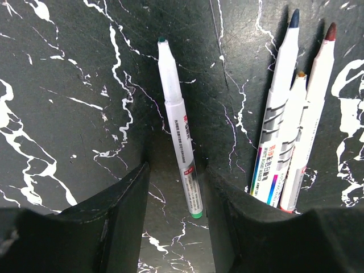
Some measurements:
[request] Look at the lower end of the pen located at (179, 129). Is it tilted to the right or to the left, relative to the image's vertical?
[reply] right
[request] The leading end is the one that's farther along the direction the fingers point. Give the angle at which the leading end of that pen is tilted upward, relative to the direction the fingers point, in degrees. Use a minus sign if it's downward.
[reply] 75
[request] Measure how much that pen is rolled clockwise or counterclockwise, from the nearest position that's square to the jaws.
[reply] CCW by 10°
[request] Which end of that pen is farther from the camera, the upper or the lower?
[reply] lower
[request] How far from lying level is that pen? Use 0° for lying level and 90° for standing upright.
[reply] 3°
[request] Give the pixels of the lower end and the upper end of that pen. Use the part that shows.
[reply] (196, 218) and (162, 39)
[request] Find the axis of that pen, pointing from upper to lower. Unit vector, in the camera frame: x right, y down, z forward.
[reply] [0.15, 0.82, 0.56]
